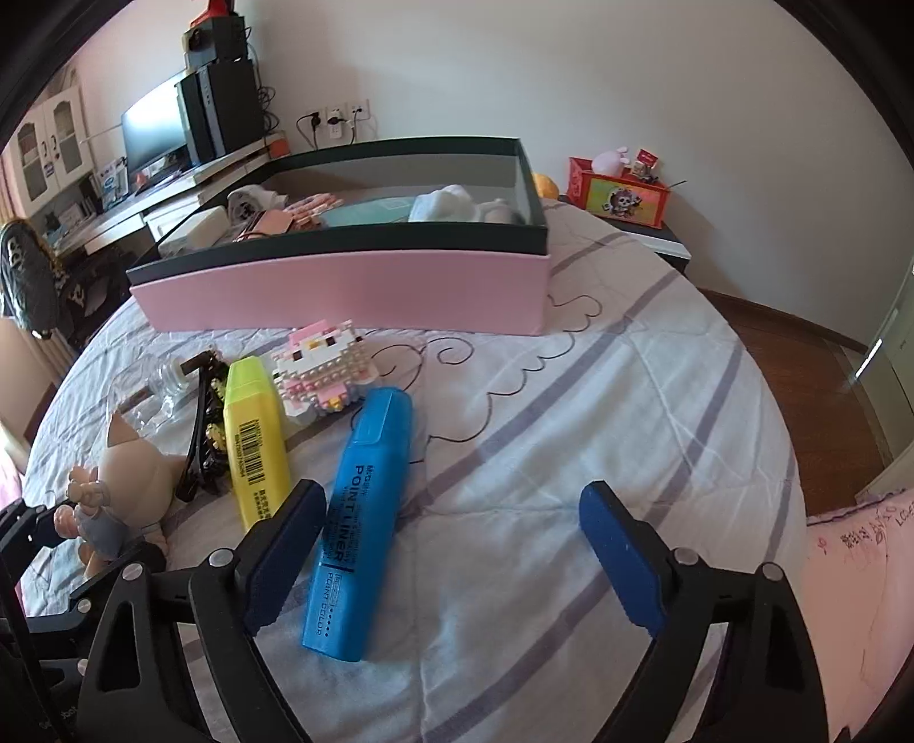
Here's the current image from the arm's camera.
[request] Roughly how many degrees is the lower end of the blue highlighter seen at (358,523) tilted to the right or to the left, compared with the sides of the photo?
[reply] 13 degrees left
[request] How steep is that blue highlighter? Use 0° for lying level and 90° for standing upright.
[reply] 1 degree
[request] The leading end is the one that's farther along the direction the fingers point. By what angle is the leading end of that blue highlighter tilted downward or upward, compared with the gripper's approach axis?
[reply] 38 degrees up
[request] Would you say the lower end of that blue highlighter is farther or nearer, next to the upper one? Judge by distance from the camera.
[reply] nearer
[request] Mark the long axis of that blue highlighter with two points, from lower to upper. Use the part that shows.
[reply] (331,657) and (393,387)
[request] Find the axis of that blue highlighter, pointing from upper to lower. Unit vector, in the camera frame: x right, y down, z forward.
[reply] [-0.11, 0.75, -0.65]
